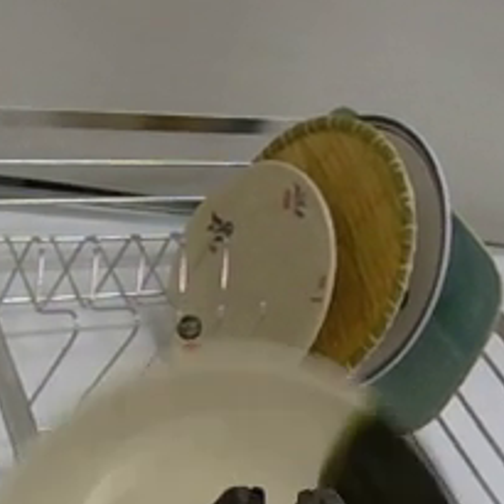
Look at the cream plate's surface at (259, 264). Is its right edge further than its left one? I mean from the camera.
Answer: No
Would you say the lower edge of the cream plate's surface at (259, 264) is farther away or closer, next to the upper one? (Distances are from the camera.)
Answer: Closer
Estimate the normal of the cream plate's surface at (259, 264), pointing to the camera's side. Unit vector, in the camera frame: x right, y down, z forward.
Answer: x=-0.74, y=-0.23, z=-0.63
